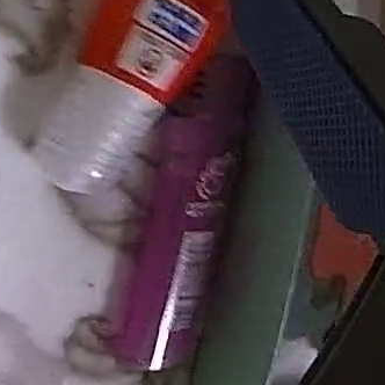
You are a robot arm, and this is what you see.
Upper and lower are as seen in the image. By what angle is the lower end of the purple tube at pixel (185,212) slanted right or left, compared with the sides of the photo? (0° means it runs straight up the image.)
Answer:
left by 14°
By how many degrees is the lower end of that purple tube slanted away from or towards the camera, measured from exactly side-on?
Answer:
away by 16°
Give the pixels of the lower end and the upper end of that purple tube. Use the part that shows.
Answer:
(139,367) and (218,52)
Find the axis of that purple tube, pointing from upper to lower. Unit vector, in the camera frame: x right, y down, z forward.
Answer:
x=-0.17, y=0.96, z=0.24
